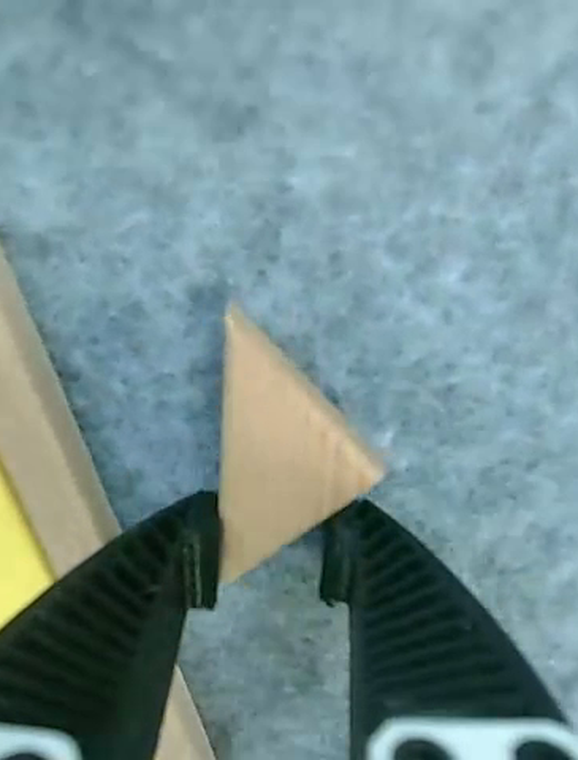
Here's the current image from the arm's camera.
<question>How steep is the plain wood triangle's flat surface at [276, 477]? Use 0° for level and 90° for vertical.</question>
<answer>17 degrees</answer>
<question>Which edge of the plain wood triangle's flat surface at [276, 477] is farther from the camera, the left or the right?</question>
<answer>the left edge</answer>
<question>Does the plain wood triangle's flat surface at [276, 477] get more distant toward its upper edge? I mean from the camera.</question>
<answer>no</answer>
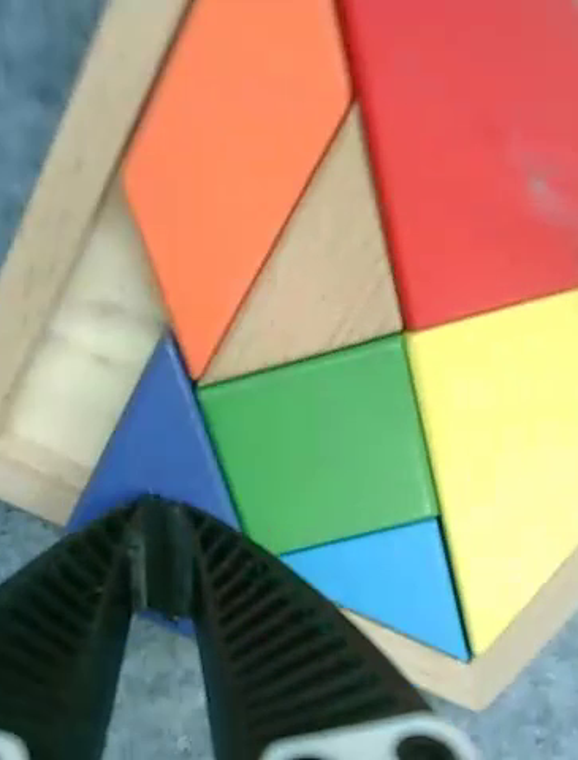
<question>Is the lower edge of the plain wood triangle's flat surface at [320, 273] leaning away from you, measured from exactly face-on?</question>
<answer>yes</answer>
